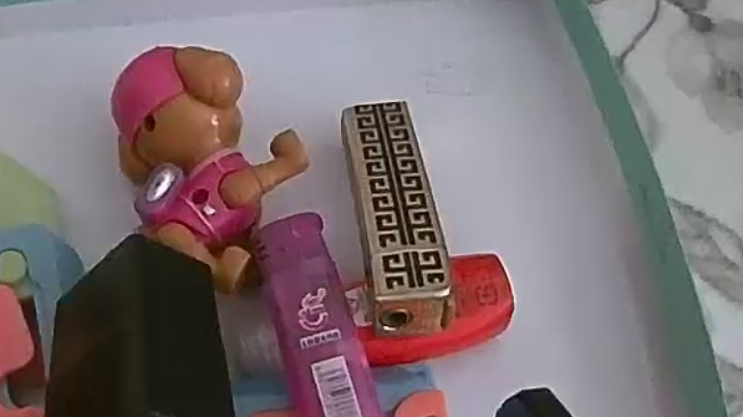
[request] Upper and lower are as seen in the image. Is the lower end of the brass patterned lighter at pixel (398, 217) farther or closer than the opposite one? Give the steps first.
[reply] Ends: lower (422, 335); upper (369, 101)
Axis, upper to lower (right, down, forward): [0.14, 0.69, -0.71]
Result: Closer
